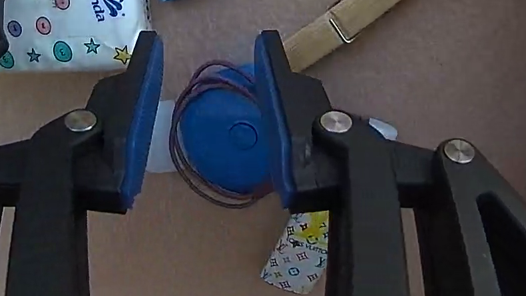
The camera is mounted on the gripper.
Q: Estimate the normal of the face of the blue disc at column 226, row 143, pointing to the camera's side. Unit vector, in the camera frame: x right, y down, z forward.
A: (-0.30, 0.37, -0.88)
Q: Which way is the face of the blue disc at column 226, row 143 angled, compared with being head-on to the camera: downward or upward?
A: down
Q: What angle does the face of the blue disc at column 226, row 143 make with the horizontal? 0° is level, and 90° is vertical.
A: 2 degrees
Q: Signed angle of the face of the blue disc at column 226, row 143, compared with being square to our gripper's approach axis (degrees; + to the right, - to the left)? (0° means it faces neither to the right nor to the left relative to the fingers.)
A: -27
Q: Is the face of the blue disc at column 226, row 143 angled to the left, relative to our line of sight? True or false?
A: true
